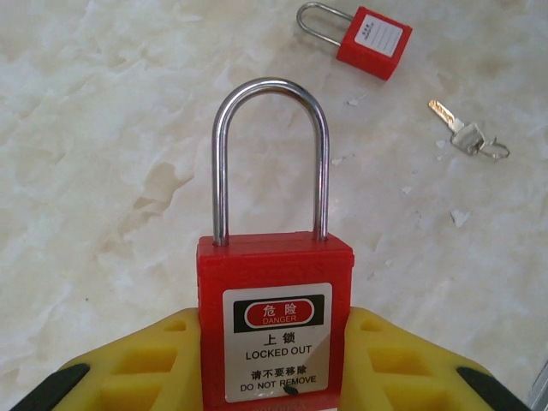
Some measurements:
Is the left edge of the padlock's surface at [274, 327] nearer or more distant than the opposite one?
Nearer
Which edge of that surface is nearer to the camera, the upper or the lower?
Upper
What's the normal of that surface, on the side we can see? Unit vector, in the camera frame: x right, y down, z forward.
(0.18, 0.13, -0.97)
